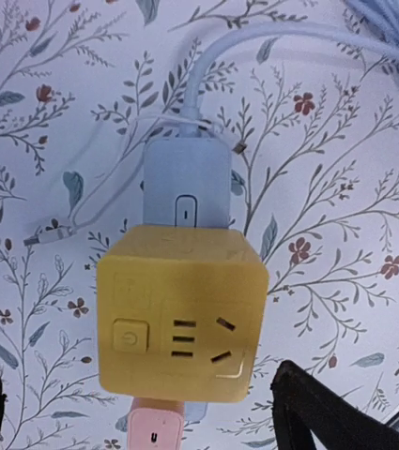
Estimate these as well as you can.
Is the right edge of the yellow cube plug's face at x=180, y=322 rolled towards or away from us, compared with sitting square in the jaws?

towards

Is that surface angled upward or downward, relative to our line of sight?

down

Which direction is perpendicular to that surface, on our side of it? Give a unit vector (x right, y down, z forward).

(0.04, 0.17, -0.99)

